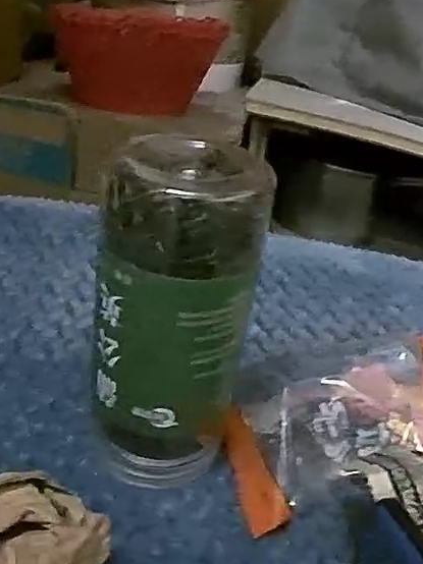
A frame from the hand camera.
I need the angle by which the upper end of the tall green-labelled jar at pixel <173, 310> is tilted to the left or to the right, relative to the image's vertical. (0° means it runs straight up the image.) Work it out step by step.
Ends: upper <191, 136>; lower <151, 483>
Result: 7 deg right
